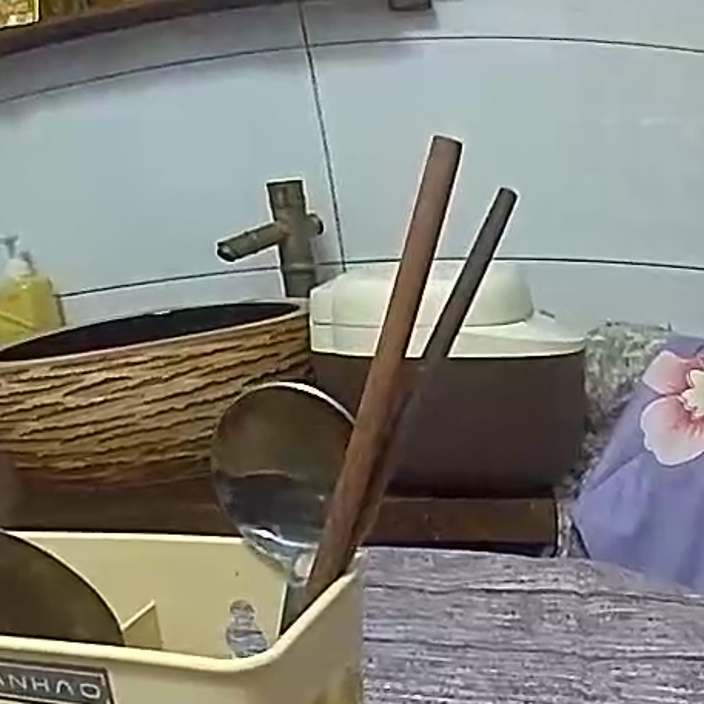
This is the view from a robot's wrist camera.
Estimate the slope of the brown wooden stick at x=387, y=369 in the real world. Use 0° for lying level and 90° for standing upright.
67°
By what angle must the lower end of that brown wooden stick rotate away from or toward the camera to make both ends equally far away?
0°
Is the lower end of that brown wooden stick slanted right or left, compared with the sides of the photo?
left
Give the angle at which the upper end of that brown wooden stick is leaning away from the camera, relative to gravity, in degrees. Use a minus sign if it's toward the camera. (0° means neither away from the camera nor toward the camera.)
10
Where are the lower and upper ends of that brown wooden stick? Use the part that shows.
x=318, y=604 and x=447, y=137
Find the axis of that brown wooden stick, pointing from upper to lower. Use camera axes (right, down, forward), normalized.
[-0.27, 0.96, 0.00]
